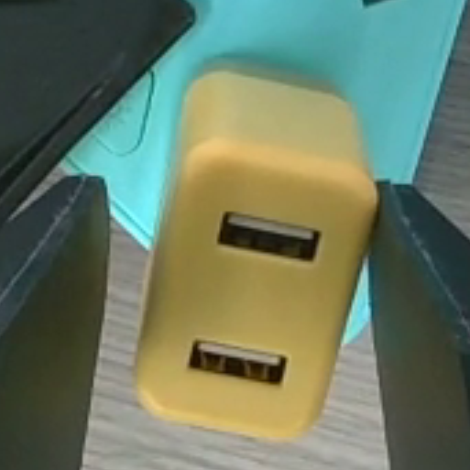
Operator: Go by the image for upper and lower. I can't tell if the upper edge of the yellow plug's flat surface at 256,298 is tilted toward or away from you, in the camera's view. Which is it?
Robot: toward
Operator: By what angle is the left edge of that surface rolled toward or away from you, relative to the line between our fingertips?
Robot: 0°
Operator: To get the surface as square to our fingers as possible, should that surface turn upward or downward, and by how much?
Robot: turn it 35° down
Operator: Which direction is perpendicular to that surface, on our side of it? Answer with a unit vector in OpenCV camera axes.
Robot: (-0.02, 0.39, -0.92)
